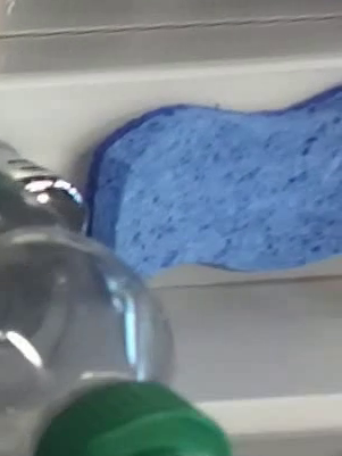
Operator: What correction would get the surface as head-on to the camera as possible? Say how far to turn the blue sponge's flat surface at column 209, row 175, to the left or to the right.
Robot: turn it left by 40 degrees
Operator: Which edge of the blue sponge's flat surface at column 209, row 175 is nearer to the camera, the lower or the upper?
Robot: upper
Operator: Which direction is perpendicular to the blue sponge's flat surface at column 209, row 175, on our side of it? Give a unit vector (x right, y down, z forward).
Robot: [0.60, 0.32, -0.73]
